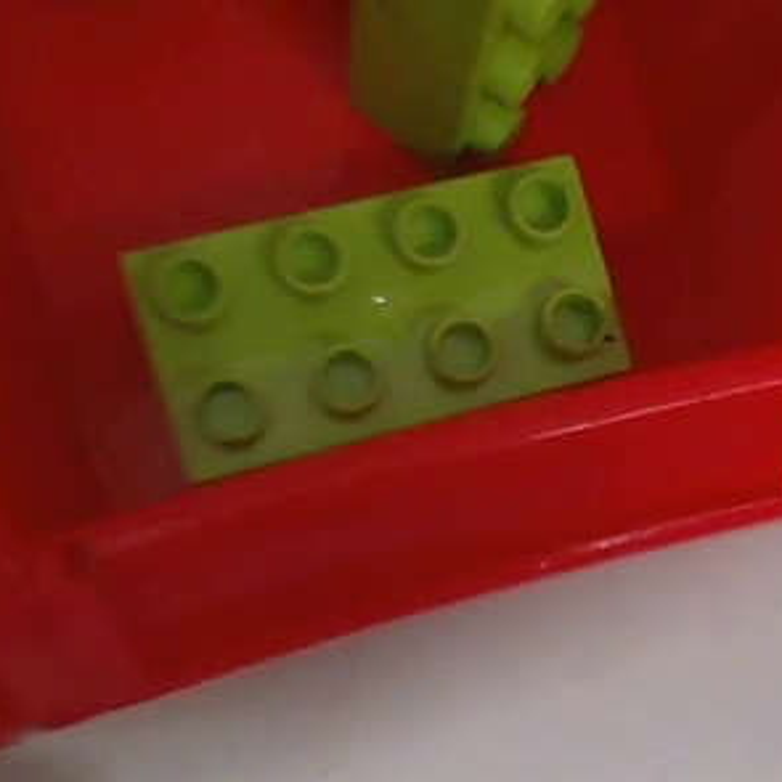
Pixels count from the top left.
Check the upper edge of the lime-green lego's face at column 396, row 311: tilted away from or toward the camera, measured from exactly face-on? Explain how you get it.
Normal (right, down, forward): x=0.05, y=-0.23, z=-0.97
Result: away
